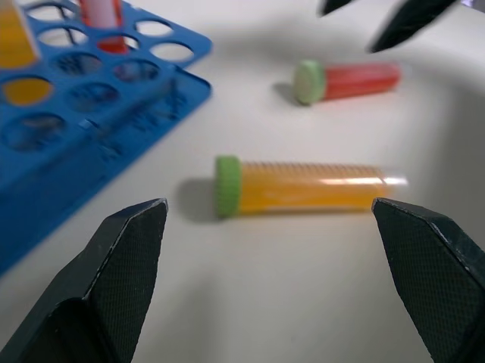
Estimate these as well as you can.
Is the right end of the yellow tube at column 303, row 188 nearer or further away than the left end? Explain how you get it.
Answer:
Ends: right column 402, row 187; left column 214, row 189
Axis, left to right (right, down, forward): [0.98, -0.01, 0.21]
Result: further away
